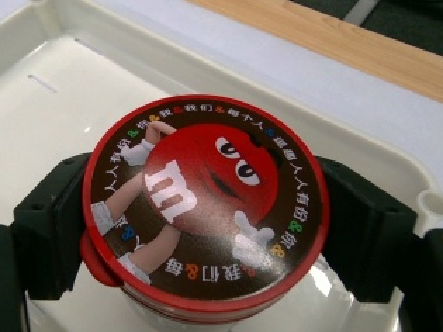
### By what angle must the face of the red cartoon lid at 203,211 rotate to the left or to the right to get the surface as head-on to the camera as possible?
turn it 7 degrees to the left

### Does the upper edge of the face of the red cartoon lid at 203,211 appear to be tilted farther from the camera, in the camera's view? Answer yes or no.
yes

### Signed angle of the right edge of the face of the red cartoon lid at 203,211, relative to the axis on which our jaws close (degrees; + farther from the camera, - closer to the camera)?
1

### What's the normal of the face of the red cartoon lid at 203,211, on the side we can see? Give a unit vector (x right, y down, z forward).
[0.15, -0.52, -0.84]

